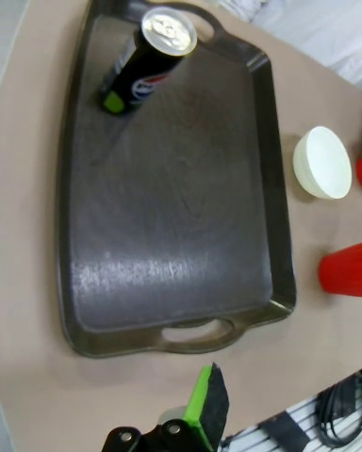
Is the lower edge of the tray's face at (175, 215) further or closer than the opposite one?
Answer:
closer
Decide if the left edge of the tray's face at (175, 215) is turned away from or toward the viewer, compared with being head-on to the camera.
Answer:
toward the viewer
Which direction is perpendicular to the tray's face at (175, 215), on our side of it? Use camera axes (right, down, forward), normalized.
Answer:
x=0.50, y=-0.17, z=-0.85
